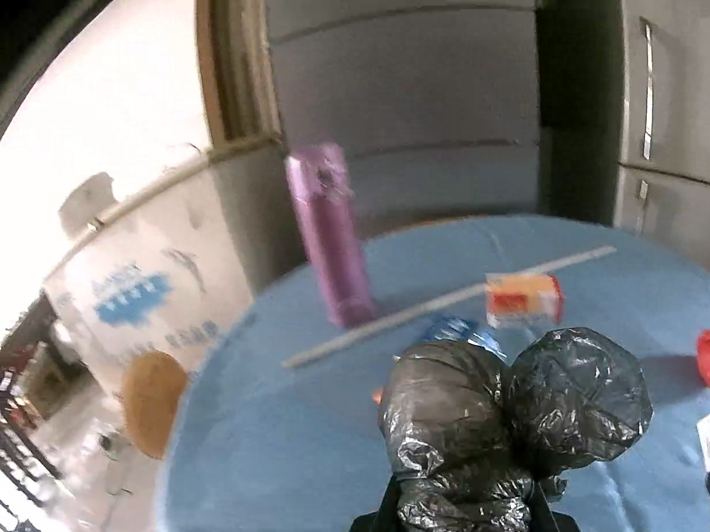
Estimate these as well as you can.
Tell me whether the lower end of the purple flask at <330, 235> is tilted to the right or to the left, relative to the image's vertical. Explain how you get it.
Ends: lower <355, 325>; upper <310, 146>
Result: to the right
